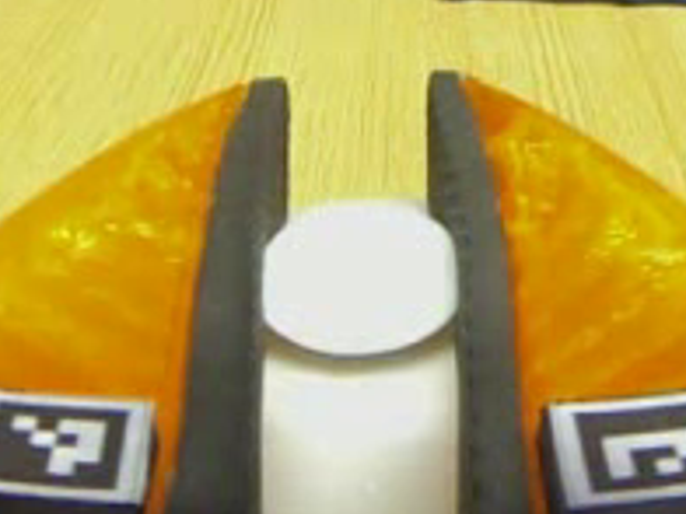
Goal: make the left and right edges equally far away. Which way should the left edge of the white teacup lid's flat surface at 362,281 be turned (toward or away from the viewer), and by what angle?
turn it 2° toward the viewer
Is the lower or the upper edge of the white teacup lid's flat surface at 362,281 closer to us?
the lower edge
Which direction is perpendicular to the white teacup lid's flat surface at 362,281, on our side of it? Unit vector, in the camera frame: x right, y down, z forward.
(-0.04, -0.66, -0.75)
